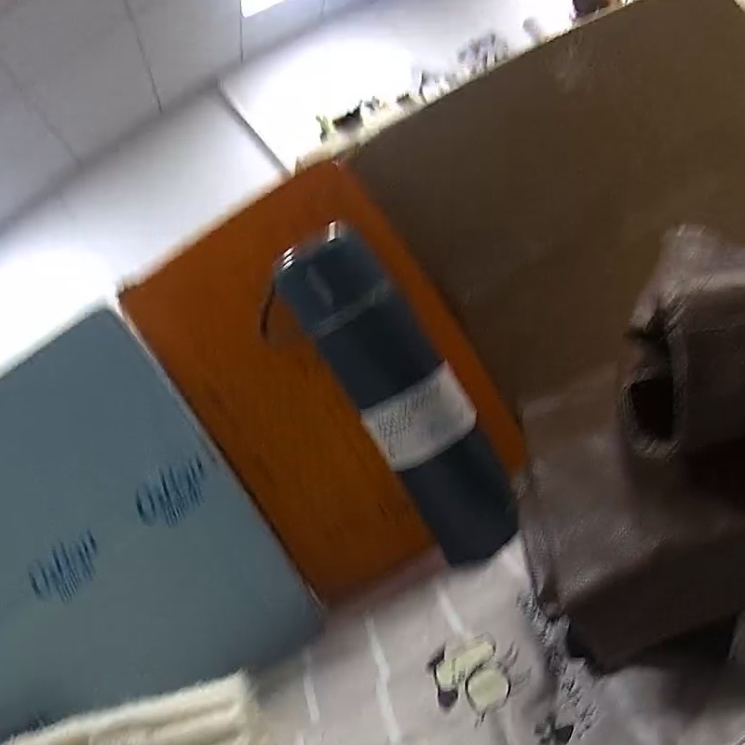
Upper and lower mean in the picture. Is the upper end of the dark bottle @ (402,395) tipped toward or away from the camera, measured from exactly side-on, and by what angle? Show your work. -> Ends: upper (301,242); lower (491,555)
Axis, lower to upper (right, down, forward): (-0.52, -0.85, -0.09)
Result: Toward by 9 degrees
